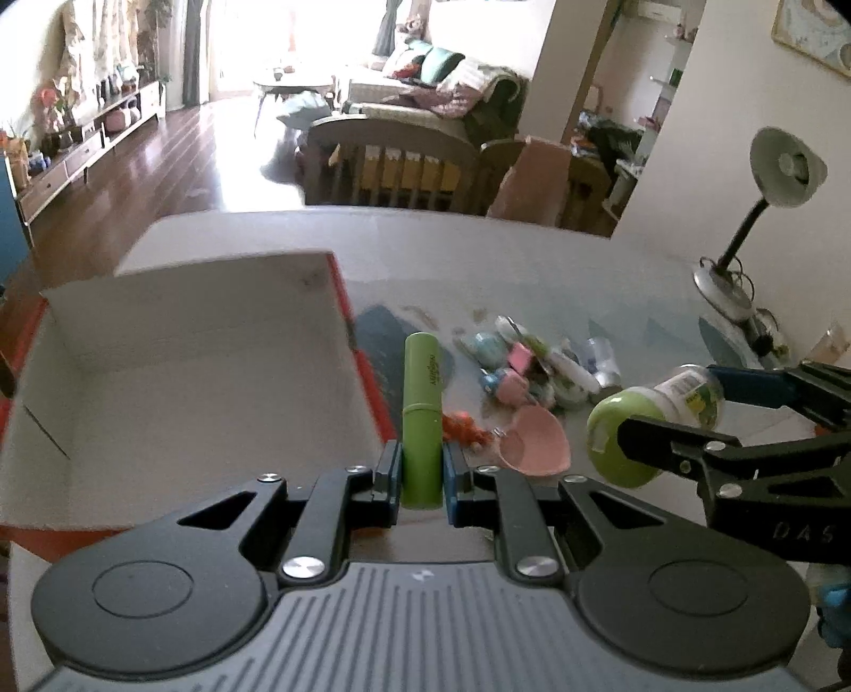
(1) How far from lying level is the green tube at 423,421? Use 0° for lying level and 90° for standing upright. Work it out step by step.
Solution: Ends: lower 422,509; upper 423,332
Axis, upper to lower (right, down, forward): [0.00, 0.78, -0.62]
Up: [0.19, -0.68, -0.70]
Result: 6 degrees
